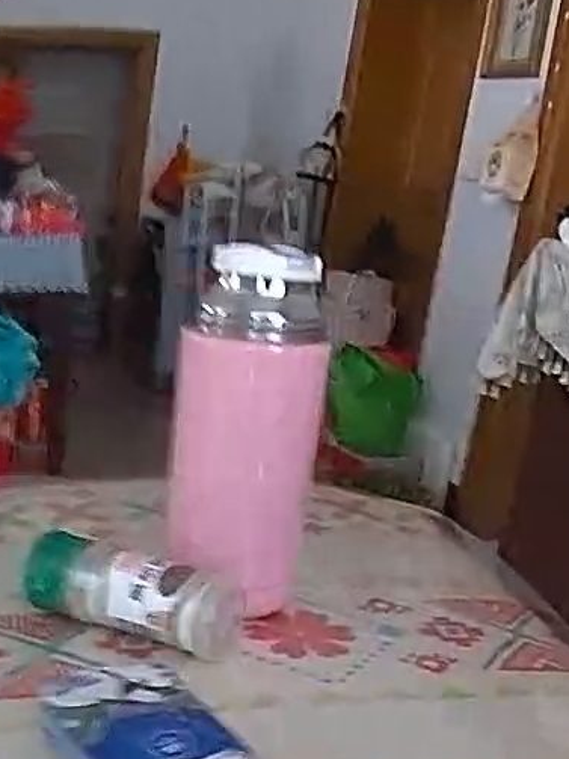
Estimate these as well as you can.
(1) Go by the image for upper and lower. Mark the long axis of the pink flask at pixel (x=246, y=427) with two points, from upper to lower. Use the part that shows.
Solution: (x=261, y=244) and (x=232, y=613)
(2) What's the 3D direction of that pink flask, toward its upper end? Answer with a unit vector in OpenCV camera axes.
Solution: x=0.09, y=-0.99, z=-0.14
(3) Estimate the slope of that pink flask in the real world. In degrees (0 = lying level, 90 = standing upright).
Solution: 86 degrees
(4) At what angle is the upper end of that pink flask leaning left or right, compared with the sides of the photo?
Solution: 5 degrees right
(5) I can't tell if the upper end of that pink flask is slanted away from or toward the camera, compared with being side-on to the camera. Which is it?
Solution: toward
